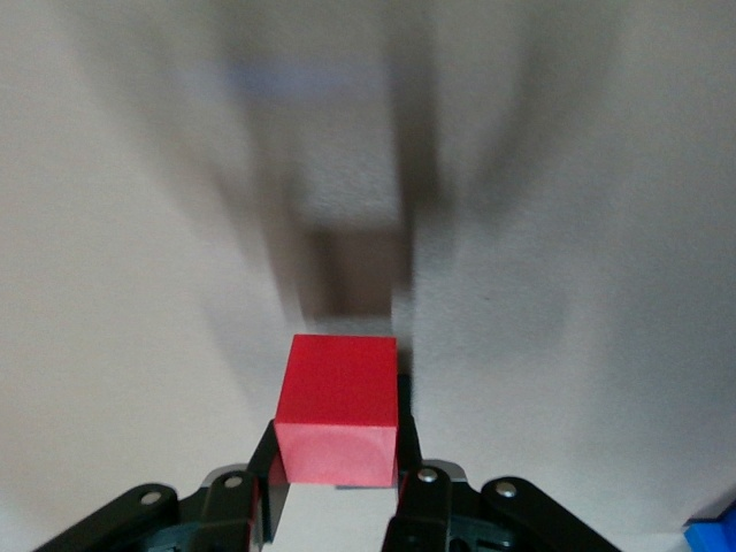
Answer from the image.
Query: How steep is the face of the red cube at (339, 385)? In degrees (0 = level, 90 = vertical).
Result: 90°
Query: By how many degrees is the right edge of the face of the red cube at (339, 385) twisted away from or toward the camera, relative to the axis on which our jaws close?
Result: 1° away from the camera
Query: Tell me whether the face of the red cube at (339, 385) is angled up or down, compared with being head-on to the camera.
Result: up
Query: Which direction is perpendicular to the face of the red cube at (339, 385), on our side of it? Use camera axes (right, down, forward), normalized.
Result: x=0.01, y=-0.79, z=-0.62
